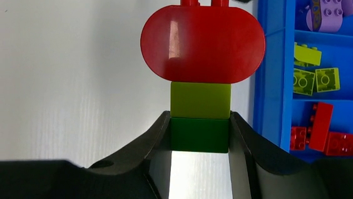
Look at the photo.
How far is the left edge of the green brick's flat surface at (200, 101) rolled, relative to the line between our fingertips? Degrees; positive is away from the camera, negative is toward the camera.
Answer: 2
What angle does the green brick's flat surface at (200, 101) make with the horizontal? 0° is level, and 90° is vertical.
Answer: 17 degrees.
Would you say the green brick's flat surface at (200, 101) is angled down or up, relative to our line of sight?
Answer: Down.
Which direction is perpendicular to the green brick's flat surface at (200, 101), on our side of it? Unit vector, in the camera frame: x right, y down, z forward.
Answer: x=-0.14, y=0.23, z=-0.96
